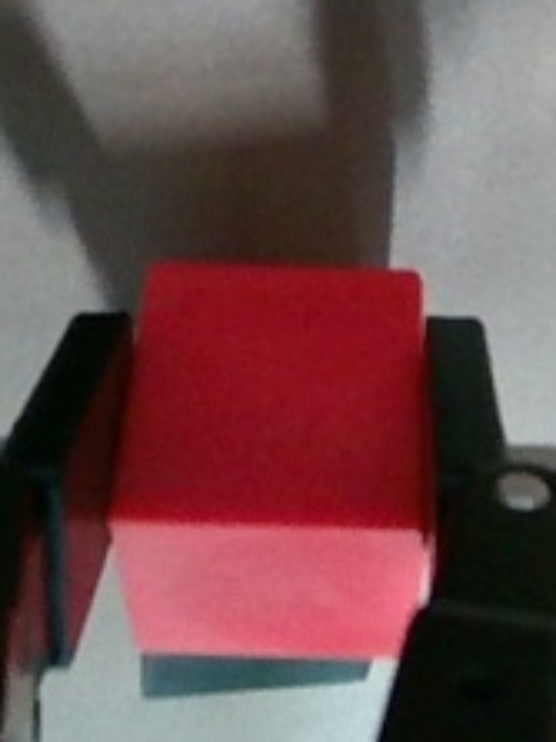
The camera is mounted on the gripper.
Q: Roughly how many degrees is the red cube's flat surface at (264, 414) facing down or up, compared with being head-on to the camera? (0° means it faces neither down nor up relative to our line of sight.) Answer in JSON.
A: {"direction": "up", "degrees": 28}
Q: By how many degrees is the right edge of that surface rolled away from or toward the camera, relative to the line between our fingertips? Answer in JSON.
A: {"direction": "away", "degrees": 2}
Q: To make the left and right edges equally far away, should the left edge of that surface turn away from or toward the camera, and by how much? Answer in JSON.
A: {"turn": "toward", "degrees": 3}
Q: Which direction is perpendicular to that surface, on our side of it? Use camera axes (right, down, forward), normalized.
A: x=-0.03, y=-0.50, z=-0.87
